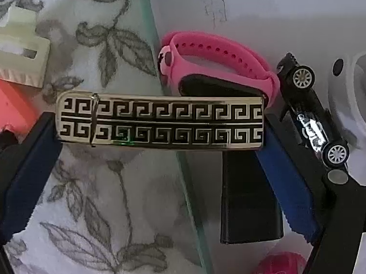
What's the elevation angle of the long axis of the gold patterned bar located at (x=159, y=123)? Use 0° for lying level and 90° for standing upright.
11 degrees
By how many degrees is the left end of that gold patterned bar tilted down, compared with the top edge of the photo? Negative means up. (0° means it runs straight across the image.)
-3
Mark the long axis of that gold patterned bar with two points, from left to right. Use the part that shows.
(x=54, y=114) and (x=264, y=124)
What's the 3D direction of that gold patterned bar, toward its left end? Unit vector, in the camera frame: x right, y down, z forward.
(-1.00, -0.04, -0.05)
